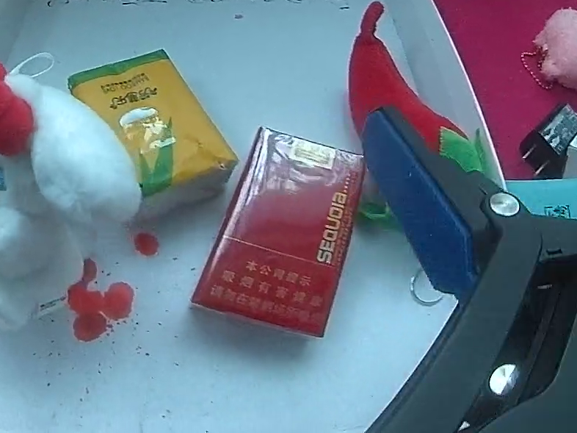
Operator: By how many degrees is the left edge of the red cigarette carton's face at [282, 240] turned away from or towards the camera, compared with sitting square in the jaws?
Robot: 0°.
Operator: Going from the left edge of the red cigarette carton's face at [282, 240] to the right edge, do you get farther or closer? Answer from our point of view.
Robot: Farther.
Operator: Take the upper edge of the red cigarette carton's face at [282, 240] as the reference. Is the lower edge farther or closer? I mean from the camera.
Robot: Closer.
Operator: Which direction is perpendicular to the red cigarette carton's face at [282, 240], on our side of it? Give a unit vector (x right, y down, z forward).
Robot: x=0.21, y=-0.35, z=-0.91
